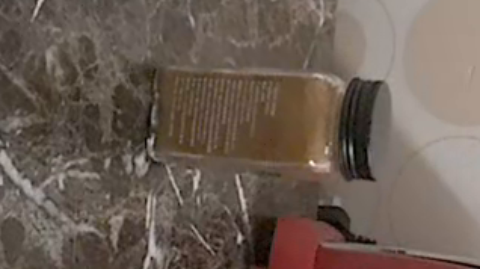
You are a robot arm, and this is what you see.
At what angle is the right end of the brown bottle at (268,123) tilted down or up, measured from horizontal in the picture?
4 degrees down
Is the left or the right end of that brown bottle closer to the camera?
Right
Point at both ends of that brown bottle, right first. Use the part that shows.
(386,132) and (152,115)
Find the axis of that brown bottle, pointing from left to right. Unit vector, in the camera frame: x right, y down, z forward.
(0.94, 0.07, -0.34)
